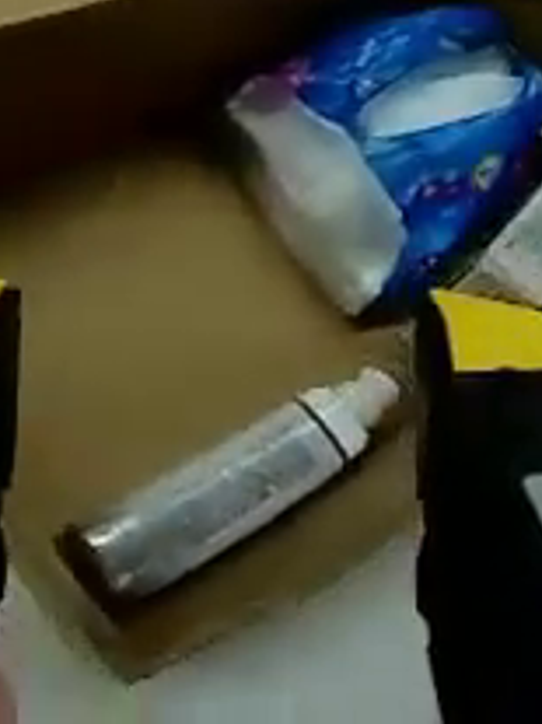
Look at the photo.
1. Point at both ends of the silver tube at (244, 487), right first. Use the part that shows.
(397, 380) and (81, 576)
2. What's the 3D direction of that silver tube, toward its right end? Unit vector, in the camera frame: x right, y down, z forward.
x=0.74, y=-0.46, z=0.49
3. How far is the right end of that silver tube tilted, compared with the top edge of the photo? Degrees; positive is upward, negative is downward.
32
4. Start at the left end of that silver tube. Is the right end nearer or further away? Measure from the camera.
Further away
